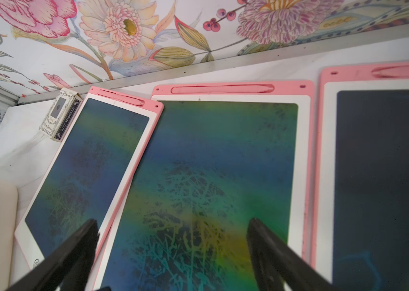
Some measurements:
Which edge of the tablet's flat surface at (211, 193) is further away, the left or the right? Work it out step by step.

Normal (right, down, forward): x=-0.24, y=-0.31, z=-0.92
Result: Left

